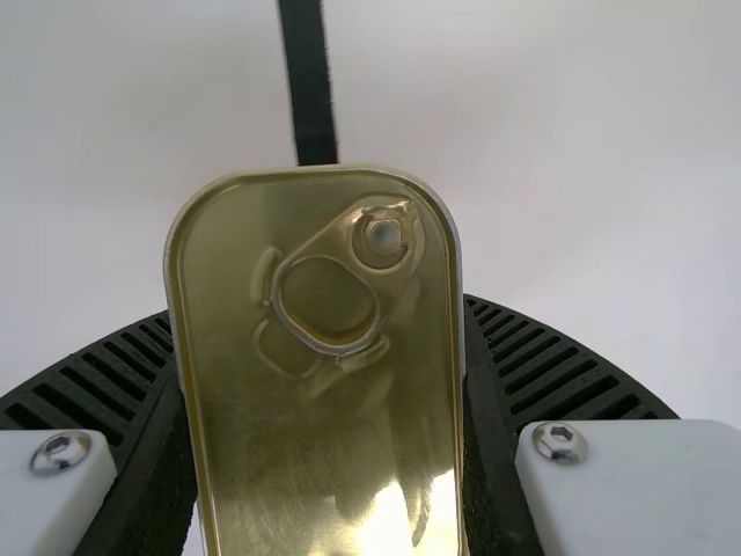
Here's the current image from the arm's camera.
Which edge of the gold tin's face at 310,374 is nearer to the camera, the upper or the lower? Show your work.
Normal (right, down, forward): [0.05, 0.09, -0.99]
Result: Upper
